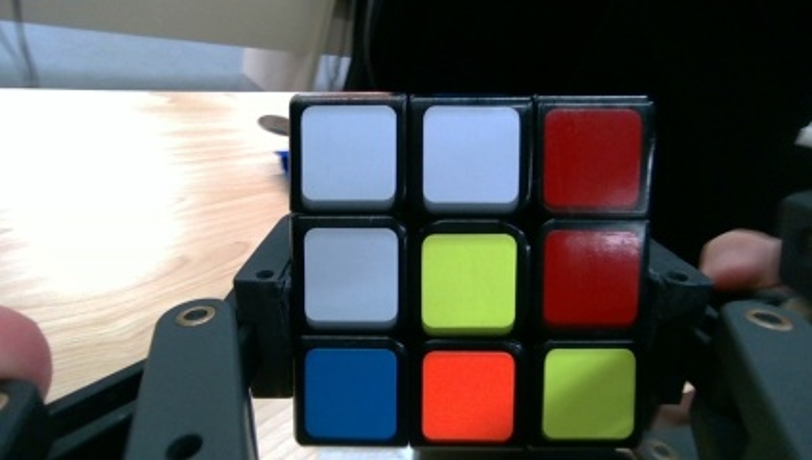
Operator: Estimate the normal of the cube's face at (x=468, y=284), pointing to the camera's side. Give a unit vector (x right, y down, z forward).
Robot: (-0.08, 0.11, -0.99)
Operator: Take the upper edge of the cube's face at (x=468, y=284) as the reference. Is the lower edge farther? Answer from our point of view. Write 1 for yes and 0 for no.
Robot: 1
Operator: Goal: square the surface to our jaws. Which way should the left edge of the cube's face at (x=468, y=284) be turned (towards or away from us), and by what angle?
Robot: turn it 5° towards us
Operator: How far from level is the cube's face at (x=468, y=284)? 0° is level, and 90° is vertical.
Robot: 65°
